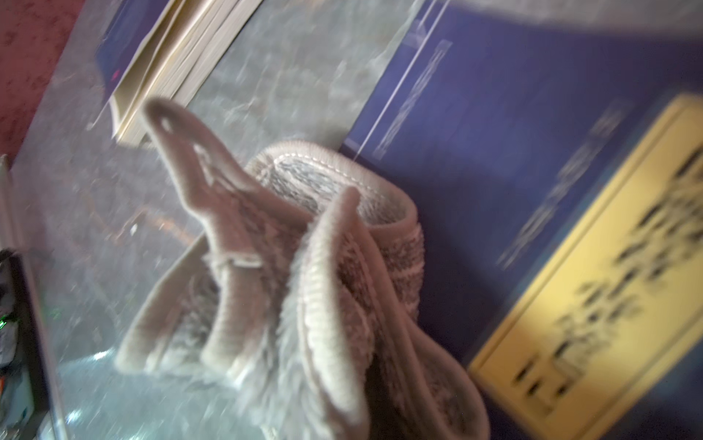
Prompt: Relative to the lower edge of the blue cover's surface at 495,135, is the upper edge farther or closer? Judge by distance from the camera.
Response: Farther.

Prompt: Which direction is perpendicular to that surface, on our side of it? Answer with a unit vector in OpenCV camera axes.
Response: [-0.46, -0.18, -0.87]

